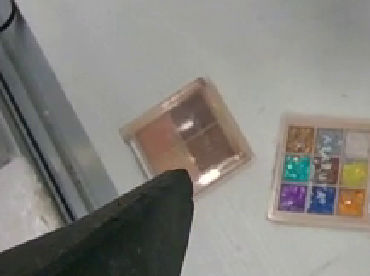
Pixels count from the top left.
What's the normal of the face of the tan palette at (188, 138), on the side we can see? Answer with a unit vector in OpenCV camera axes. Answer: x=-0.40, y=-0.23, z=-0.89
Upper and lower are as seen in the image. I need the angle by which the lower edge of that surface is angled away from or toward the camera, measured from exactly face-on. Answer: Toward the camera by 14 degrees
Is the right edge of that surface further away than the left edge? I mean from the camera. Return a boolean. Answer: False
